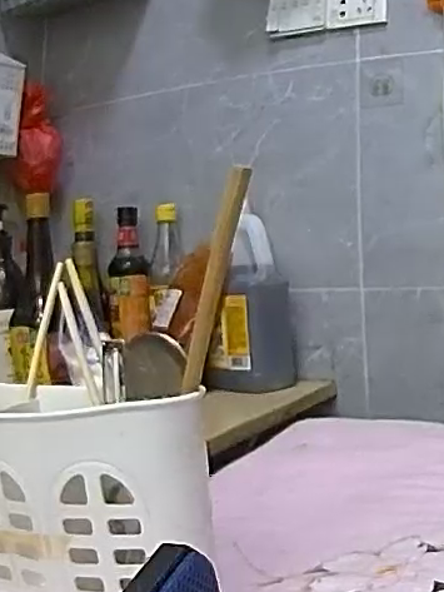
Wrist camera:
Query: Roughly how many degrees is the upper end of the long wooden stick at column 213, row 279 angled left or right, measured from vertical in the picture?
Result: 13 degrees right
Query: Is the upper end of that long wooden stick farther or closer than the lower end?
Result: closer
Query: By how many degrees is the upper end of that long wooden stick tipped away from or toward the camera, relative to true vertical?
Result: 16 degrees toward
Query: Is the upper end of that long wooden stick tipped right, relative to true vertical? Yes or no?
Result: yes
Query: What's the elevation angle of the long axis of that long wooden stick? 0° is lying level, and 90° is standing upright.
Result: 67 degrees
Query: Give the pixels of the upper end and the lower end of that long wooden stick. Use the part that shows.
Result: column 242, row 164 and column 190, row 396
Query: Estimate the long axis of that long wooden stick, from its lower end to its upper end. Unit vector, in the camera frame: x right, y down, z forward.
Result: (0.21, -0.92, -0.33)
